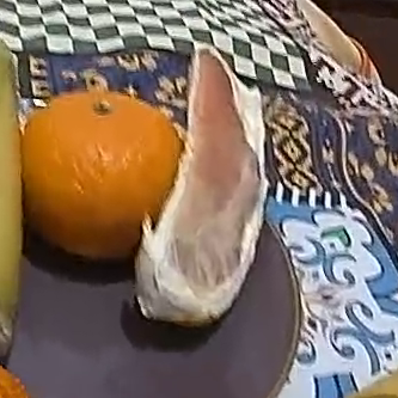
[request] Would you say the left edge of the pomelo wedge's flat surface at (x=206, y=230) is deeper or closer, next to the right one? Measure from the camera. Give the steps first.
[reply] Normal (right, down, forward): (0.80, -0.21, -0.57)
Result: Closer
